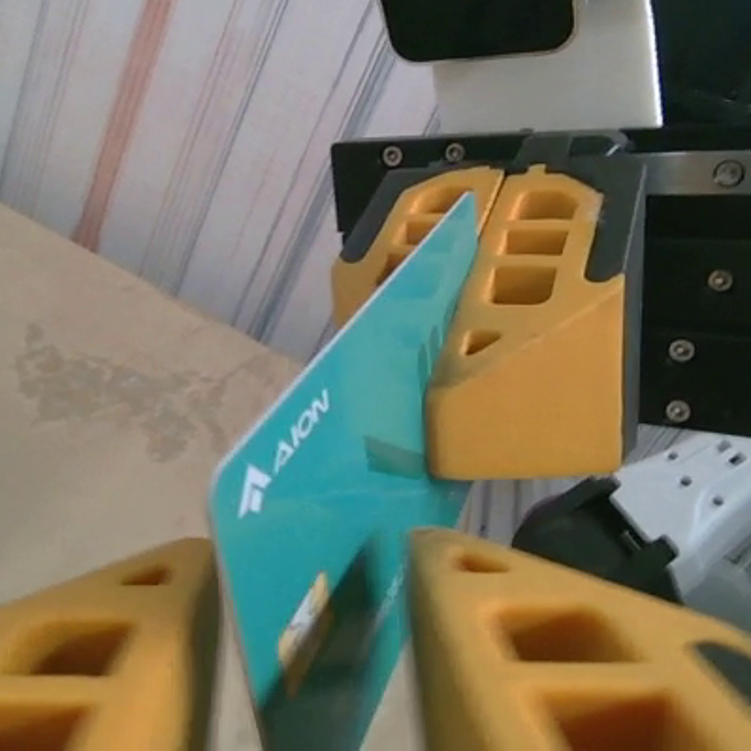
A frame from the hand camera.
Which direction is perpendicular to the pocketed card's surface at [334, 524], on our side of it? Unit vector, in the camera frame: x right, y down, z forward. [0.91, 0.08, -0.42]
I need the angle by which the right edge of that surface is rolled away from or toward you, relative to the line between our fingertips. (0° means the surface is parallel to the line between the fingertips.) 60° away
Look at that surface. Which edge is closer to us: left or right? left
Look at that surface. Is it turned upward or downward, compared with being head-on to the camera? down
